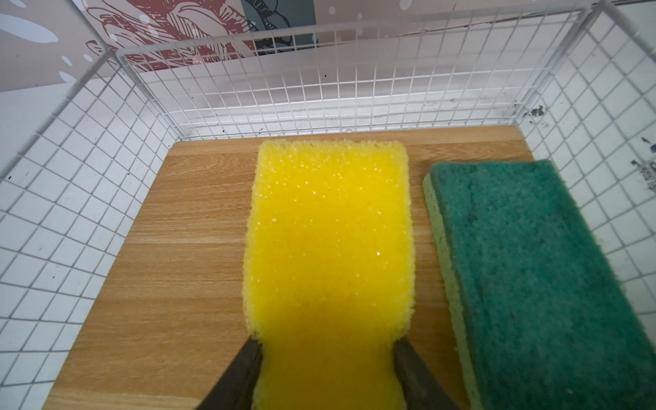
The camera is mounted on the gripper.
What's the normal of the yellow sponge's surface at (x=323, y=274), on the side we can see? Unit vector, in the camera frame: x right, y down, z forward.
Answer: x=-0.06, y=-0.30, z=-0.95
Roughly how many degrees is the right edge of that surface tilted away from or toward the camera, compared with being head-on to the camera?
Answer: Toward the camera by 4°.
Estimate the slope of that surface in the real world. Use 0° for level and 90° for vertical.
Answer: 13°.
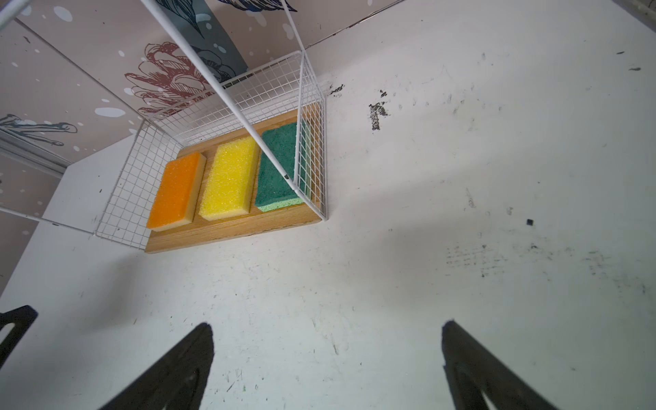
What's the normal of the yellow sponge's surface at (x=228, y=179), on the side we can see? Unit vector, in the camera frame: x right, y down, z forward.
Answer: x=-0.34, y=-0.44, z=-0.83
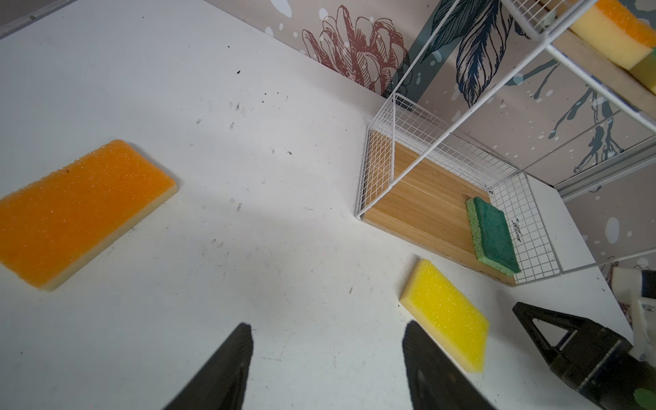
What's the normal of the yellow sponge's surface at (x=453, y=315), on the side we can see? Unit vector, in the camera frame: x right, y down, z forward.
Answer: x=0.38, y=-0.47, z=-0.79
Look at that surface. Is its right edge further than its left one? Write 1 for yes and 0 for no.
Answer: 1
